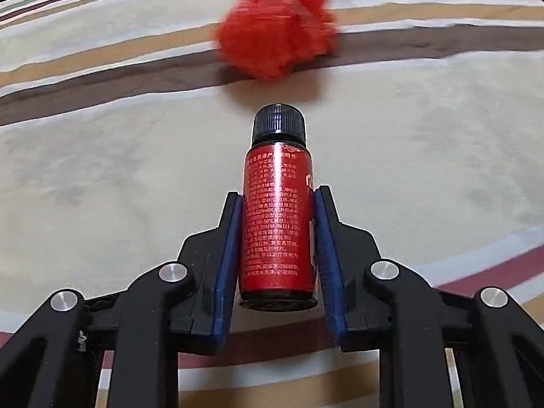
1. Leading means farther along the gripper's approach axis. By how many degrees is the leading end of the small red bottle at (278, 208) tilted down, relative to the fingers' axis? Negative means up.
-35
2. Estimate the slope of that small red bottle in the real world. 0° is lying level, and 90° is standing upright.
2 degrees
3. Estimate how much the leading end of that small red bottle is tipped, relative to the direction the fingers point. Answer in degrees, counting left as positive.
-1
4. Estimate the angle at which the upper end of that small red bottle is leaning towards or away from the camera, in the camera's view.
27 degrees away
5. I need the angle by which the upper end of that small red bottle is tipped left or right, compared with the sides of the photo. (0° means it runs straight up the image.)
0 degrees
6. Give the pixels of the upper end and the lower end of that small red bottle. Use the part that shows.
(279, 104) and (278, 311)
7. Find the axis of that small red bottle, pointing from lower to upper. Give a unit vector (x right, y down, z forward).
[0.01, -0.90, 0.43]
